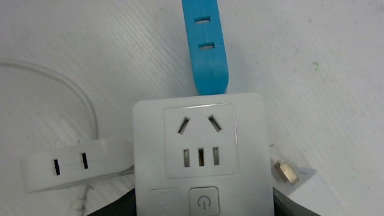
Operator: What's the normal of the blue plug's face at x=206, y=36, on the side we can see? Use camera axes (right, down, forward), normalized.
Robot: x=-0.07, y=-0.25, z=-0.97
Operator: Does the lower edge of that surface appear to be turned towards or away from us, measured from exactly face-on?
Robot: Towards us.
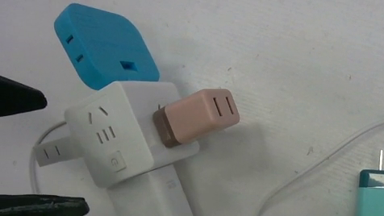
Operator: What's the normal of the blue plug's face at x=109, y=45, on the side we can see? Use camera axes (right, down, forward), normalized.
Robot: x=0.72, y=-0.45, z=-0.52
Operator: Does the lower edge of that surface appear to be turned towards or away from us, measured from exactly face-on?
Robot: Towards us.
